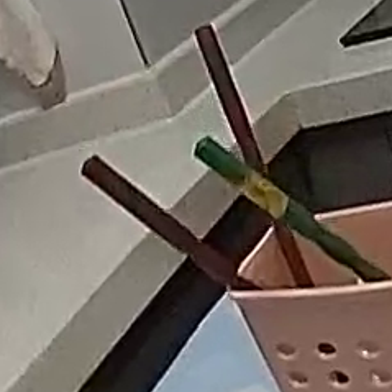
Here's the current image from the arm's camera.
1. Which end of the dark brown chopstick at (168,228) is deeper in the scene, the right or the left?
right
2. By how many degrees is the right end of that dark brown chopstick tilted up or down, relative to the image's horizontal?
down by 38°
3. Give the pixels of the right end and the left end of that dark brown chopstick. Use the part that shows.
(253,293) and (85,161)
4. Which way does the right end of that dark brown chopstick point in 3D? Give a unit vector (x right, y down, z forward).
[0.73, 0.59, 0.34]
